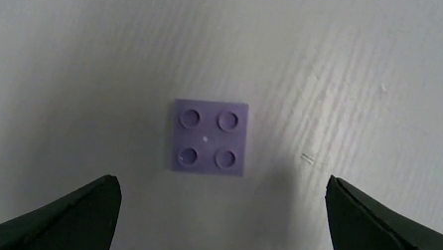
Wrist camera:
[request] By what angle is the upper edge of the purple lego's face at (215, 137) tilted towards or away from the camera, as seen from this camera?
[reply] 2 degrees towards
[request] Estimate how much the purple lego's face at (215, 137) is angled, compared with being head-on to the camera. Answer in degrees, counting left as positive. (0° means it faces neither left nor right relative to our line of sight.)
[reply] 0
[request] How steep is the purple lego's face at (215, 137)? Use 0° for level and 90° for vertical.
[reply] 1 degree
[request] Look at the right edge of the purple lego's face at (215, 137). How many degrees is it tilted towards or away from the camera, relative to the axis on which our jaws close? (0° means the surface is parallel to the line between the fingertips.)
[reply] 4 degrees away
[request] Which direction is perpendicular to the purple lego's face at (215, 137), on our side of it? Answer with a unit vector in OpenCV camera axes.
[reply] (0.02, 0.01, -1.00)
